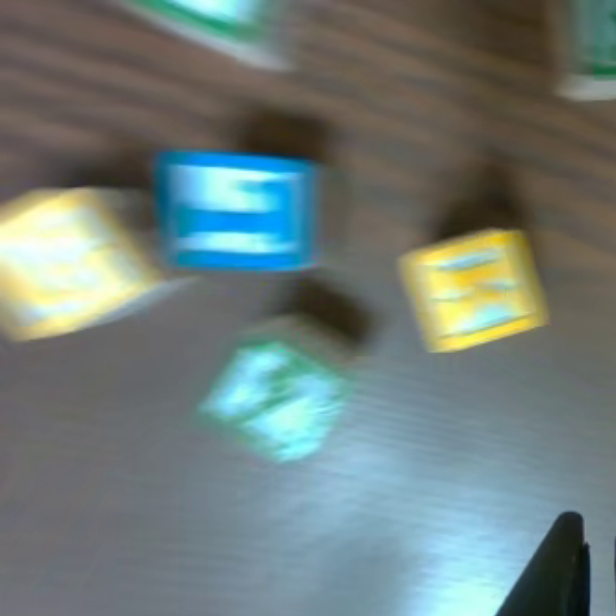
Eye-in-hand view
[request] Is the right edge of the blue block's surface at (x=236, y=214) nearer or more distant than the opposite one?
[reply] nearer
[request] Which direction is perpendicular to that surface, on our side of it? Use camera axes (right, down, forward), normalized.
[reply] (-0.22, 0.16, -0.96)
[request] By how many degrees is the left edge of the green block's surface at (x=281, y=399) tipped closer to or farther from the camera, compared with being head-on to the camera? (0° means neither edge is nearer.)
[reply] farther by 16°
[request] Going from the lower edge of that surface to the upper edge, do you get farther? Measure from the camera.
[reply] no
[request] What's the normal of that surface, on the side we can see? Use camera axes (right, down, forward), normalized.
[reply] (-0.24, 0.15, -0.96)
